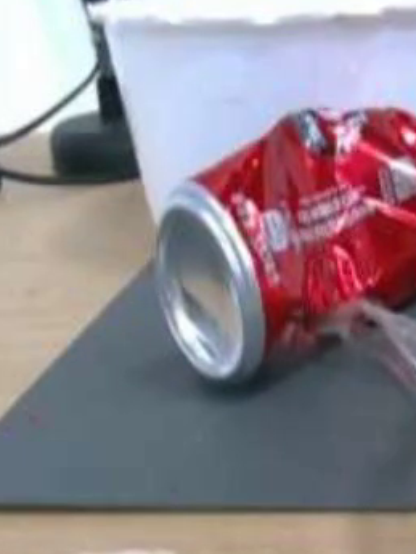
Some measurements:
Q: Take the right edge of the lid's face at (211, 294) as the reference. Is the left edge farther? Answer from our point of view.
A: yes
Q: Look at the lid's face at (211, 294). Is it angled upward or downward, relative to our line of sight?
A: downward
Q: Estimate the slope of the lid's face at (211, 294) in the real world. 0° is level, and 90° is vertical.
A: 88 deg
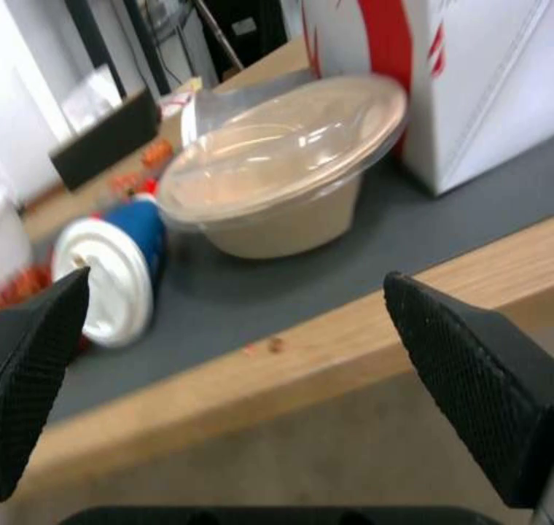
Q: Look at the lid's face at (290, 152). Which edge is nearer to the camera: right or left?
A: the right edge
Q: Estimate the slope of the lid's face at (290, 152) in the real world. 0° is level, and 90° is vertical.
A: 1 deg
